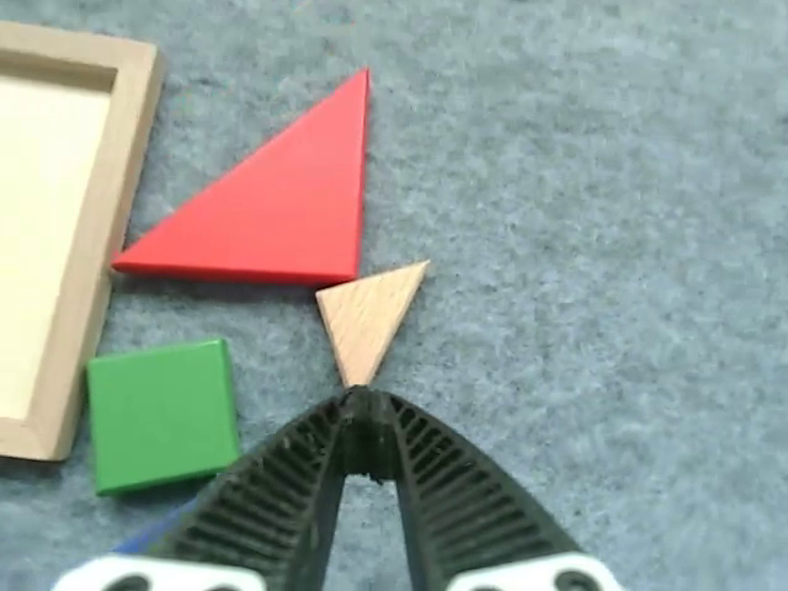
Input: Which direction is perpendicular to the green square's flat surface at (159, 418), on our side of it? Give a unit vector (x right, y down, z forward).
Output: x=0.07, y=-0.24, z=-0.97
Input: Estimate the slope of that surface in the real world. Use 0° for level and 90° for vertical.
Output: 1 degree
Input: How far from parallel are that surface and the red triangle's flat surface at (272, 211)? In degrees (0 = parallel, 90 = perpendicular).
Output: 1 degree
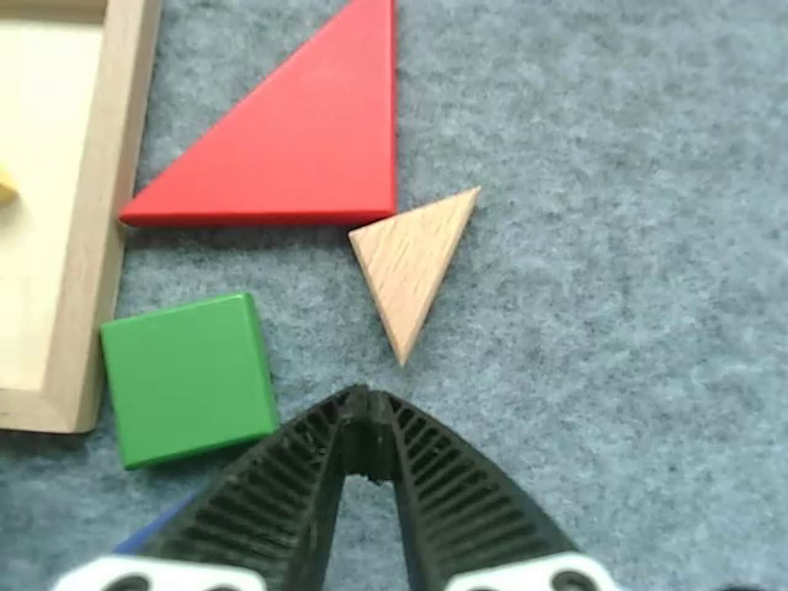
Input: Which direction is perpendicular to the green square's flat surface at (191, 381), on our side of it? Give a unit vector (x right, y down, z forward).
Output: x=-0.03, y=-0.17, z=-0.98
